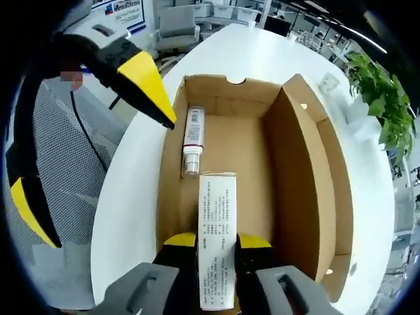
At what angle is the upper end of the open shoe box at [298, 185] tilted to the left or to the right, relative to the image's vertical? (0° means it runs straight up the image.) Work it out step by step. Ends: upper [271, 92]; lower [299, 282]
Result: 8° left
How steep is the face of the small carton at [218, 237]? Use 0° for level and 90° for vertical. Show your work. Normal (right, down, forward): (-0.01, -0.43, -0.90)
Up: (0.03, -0.42, -0.91)
Result: 2°
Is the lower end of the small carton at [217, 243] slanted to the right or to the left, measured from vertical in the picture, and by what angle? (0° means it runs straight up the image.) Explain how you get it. Ends: lower [216, 311]; upper [219, 172]
Result: 1° left
